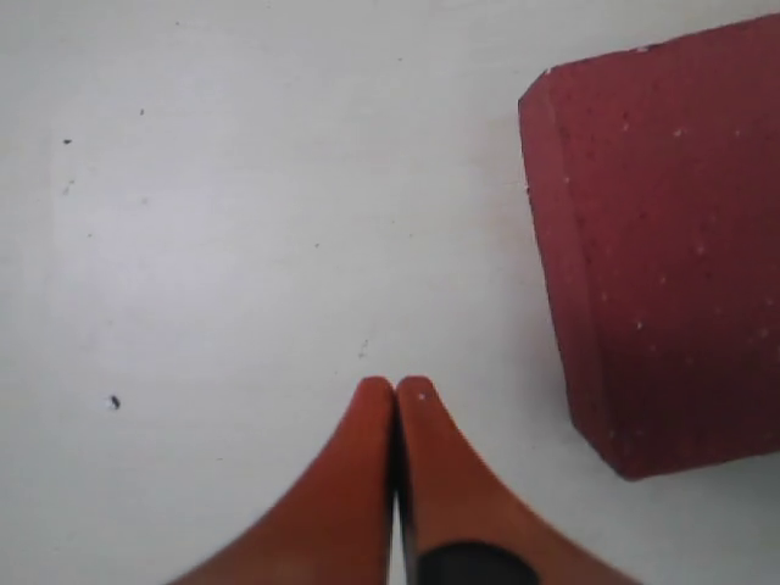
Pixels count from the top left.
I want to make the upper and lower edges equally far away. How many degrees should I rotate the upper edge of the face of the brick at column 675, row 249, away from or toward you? turn it away from me by 1 deg
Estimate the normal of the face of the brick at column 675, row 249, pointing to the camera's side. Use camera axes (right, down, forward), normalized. (-0.04, 0.09, -1.00)
